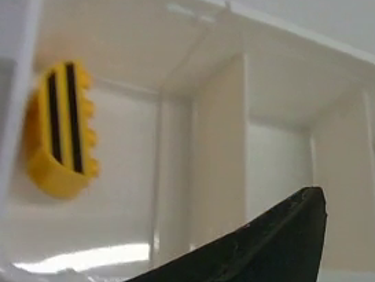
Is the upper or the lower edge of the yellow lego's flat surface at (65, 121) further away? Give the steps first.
Normal (right, down, forward): (0.36, -0.36, -0.86)
Result: upper

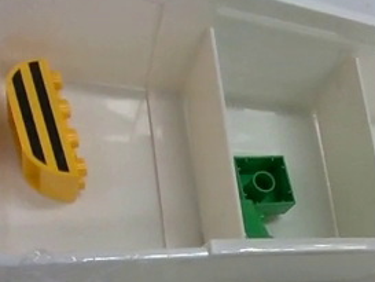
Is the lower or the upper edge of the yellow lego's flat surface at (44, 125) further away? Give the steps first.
Normal (right, down, forward): (0.22, -0.47, -0.86)
Result: upper

